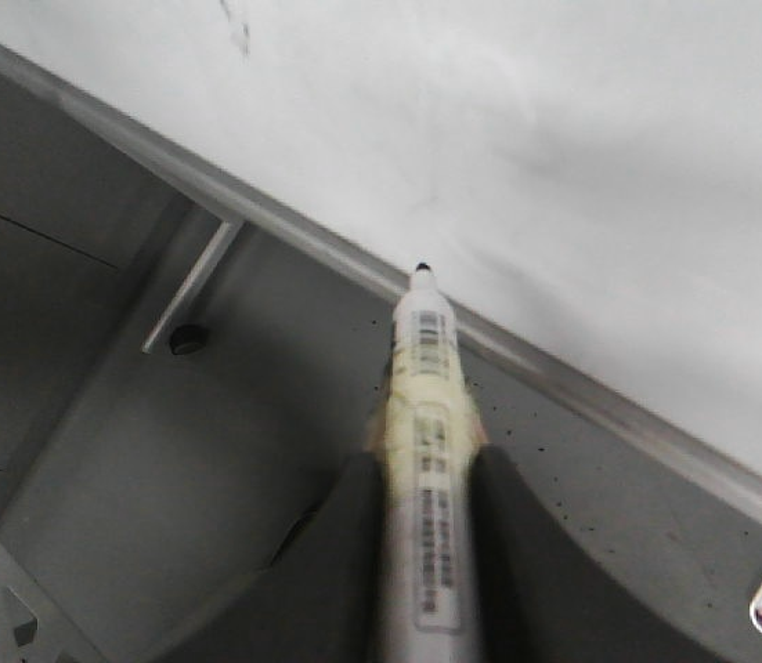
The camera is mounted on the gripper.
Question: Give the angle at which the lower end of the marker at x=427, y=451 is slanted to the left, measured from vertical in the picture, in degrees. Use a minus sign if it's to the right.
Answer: -1

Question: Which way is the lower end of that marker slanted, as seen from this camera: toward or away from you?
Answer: Toward me.

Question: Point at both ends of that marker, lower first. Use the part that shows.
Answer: x=430, y=662 and x=424, y=264

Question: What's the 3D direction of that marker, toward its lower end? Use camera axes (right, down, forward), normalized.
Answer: x=-0.05, y=0.53, z=-0.85

